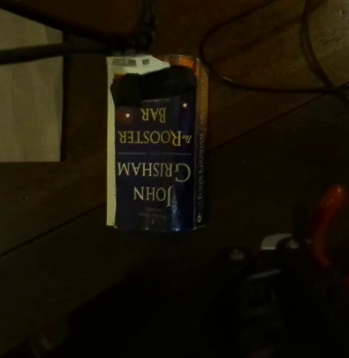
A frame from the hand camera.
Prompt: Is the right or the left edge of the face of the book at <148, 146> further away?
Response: Left.

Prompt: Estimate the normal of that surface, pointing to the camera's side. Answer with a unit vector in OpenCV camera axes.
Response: (-0.56, 0.01, -0.83)

